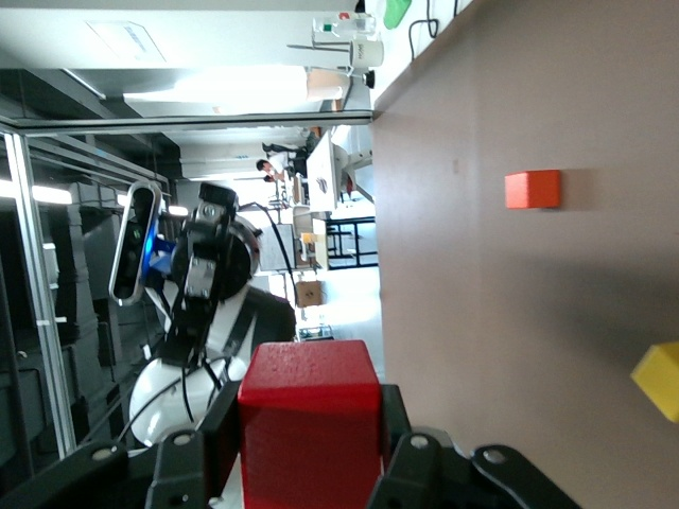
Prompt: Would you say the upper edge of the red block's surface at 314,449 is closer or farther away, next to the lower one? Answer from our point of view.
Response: Closer

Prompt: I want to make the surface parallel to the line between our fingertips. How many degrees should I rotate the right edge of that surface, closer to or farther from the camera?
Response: Turn it closer to the camera by 1 deg

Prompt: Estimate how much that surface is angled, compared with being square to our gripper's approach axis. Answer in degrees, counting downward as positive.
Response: 1

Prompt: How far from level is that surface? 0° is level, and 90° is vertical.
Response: 82 deg

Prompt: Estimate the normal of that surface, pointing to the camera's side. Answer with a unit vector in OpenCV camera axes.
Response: [0.03, 0.13, -0.99]

